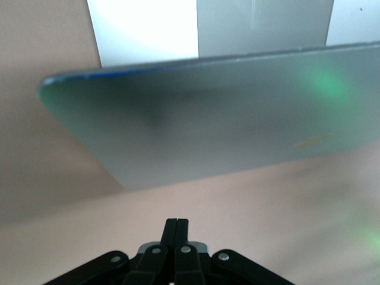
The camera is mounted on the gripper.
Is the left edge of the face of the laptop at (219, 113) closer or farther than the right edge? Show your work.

Normal (right, down, forward): x=0.23, y=0.56, z=-0.79
Result: Closer

